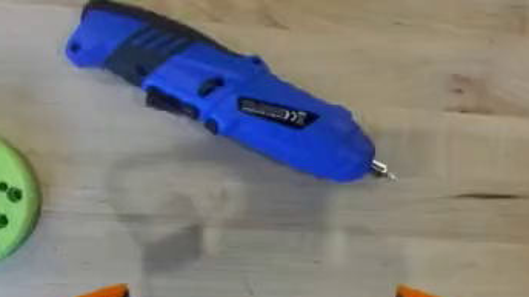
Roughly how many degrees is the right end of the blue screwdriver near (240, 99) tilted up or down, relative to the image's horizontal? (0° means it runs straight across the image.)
down by 28 degrees
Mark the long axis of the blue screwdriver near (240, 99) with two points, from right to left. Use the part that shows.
(389, 178) and (77, 13)
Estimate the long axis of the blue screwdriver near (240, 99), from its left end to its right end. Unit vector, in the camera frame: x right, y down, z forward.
(0.89, 0.46, 0.03)
